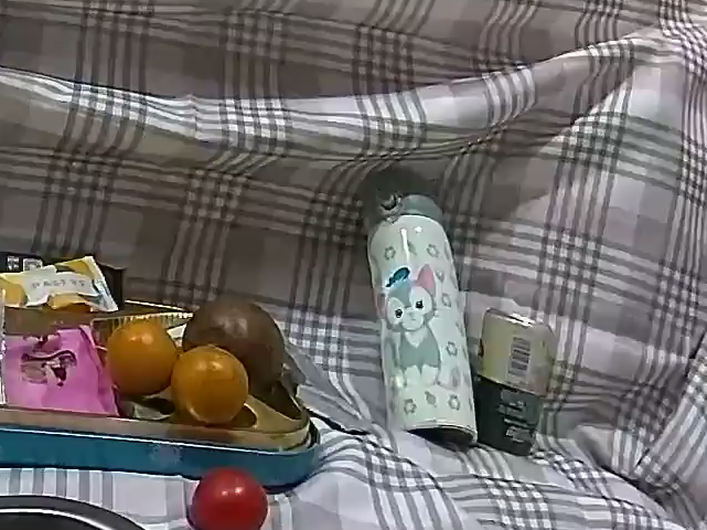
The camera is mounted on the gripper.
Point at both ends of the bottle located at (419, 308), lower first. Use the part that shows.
(434, 447) and (393, 170)
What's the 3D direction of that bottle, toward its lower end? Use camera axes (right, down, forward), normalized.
(0.09, 0.88, -0.47)
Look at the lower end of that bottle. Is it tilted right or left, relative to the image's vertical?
Right
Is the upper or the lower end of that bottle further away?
Upper
